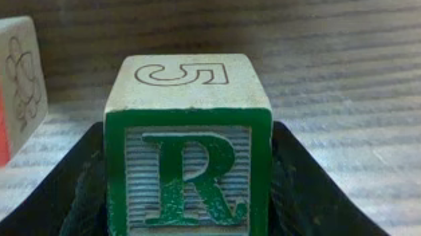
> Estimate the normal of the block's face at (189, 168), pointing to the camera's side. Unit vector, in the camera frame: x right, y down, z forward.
(0.08, 0.30, -0.95)
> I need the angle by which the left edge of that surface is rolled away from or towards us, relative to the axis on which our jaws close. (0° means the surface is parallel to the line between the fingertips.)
1 deg towards us
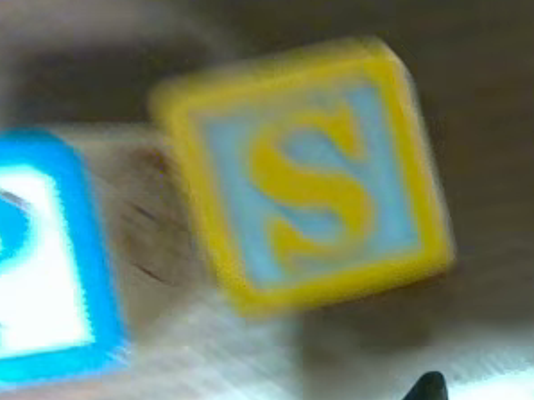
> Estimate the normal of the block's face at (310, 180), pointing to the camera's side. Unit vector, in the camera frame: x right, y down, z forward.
(-0.27, 0.11, -0.96)
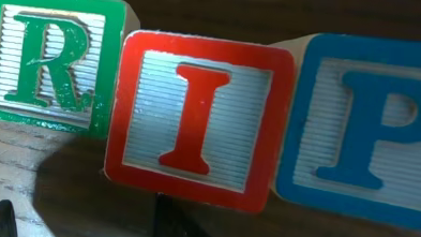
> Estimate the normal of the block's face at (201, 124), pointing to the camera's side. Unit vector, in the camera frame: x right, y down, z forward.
(0.09, 0.12, -0.99)
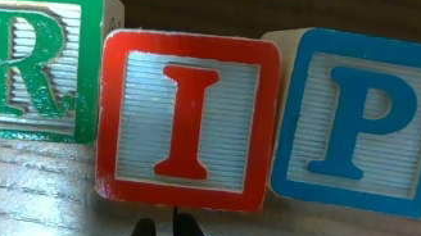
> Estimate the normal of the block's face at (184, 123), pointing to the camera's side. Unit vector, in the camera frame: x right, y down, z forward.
(0.10, 0.18, -0.98)
